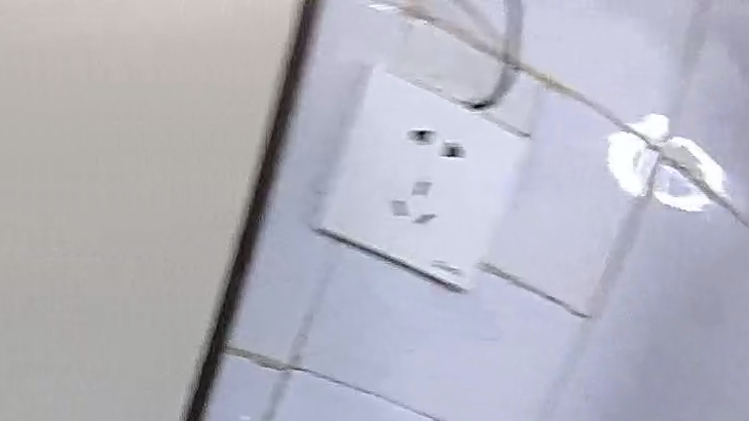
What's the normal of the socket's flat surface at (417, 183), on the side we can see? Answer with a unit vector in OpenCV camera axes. x=0.23, y=0.19, z=-0.96
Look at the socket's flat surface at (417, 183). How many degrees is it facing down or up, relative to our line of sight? Down by 9 degrees.
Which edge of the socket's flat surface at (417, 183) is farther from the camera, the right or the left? Right.
